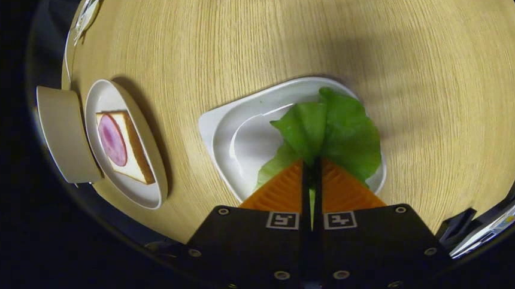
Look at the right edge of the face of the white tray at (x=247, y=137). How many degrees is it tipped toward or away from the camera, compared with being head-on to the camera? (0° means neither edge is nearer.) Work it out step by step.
Normal (right, down, forward): x=-0.27, y=0.30, z=-0.91
Result: Toward by 20 degrees

